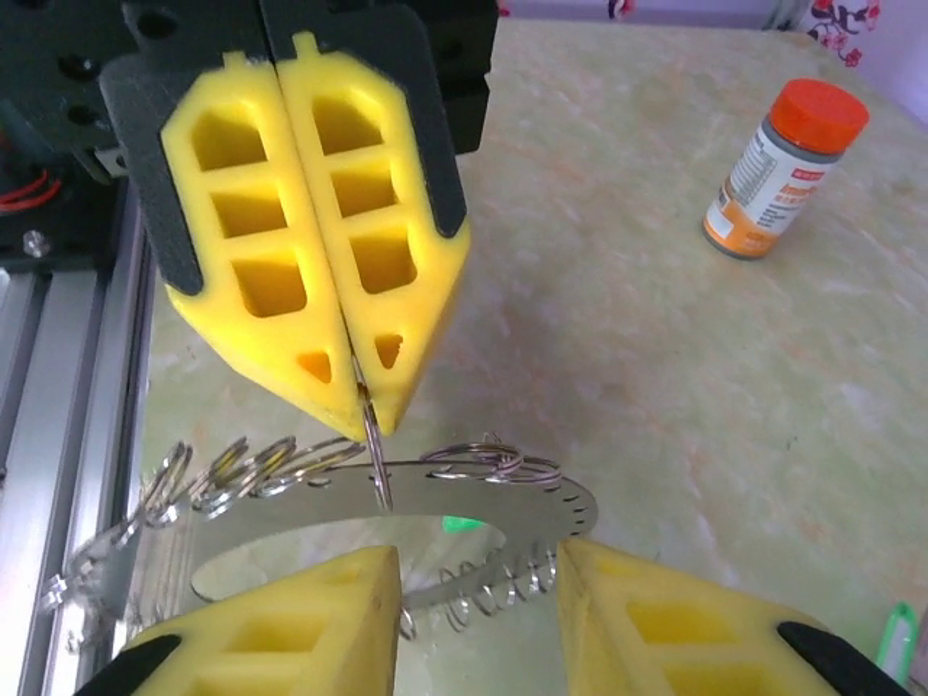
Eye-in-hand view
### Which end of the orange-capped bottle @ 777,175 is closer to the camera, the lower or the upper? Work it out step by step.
Ends: upper 838,87; lower 724,251
Axis, lower to upper (right, down, forward): x=0.16, y=-0.61, z=-0.77
Result: The upper end.

